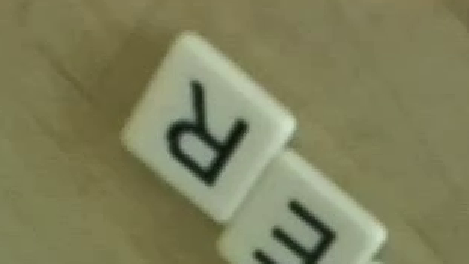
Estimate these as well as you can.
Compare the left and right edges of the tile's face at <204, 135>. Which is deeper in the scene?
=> left
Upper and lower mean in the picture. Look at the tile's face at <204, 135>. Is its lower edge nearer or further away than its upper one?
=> further away
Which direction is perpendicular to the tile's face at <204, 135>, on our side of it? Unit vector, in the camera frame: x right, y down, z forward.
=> (-0.34, 0.18, -0.92)
